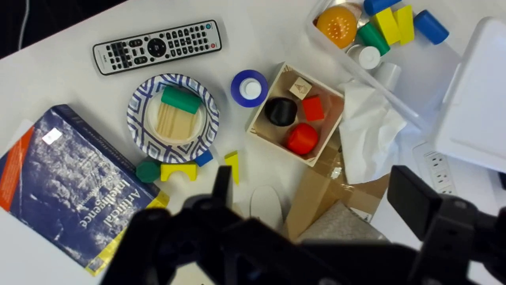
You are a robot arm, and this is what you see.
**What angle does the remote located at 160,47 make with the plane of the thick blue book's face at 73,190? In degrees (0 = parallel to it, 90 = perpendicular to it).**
1 degree.

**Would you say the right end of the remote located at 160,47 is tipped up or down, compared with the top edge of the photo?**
Up.

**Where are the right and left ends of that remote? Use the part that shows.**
219,33 and 95,63

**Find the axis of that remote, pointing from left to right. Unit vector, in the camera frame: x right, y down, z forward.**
x=0.96, y=-0.26, z=0.07

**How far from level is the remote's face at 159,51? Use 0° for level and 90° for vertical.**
1 degree.

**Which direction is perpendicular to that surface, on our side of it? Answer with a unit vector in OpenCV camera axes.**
x=0.12, y=0.20, z=-0.97

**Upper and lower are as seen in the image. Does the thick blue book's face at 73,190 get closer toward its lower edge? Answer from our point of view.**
Nope.

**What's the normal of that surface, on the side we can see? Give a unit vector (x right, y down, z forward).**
x=0.14, y=0.19, z=-0.97

